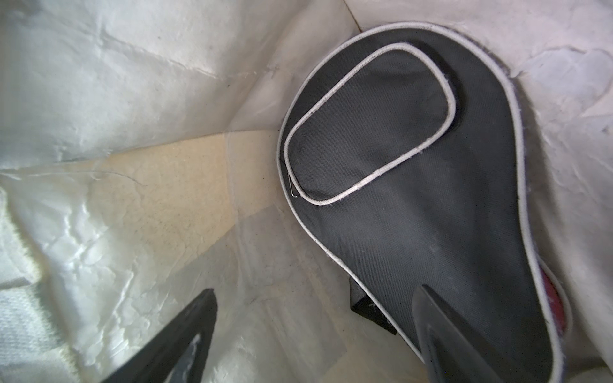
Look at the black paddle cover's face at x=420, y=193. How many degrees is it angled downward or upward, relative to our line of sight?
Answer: 6° down
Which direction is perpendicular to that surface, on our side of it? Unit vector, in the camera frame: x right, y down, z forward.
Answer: x=-0.51, y=0.09, z=-0.86
